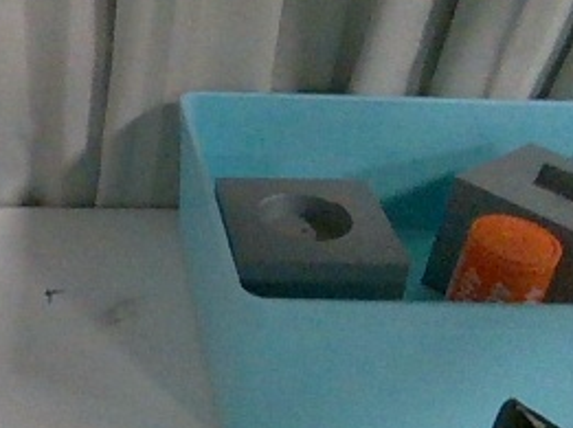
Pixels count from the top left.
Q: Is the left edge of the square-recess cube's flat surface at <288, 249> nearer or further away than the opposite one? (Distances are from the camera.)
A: Nearer.
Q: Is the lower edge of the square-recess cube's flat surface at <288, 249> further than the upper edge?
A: No.
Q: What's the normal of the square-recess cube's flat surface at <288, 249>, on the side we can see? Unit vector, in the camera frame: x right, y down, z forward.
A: [0.14, -0.83, -0.54]
